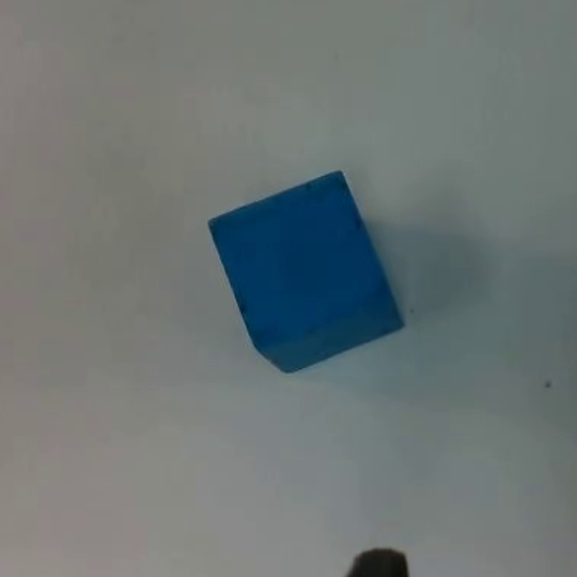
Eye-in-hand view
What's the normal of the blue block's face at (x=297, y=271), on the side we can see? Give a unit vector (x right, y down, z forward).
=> [-0.20, -0.28, -0.94]
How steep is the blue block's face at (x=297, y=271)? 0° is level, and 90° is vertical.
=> 1 deg
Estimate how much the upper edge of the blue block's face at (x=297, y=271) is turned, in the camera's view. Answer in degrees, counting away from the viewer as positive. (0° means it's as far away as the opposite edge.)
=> 18
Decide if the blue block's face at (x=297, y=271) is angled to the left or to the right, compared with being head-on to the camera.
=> To the left
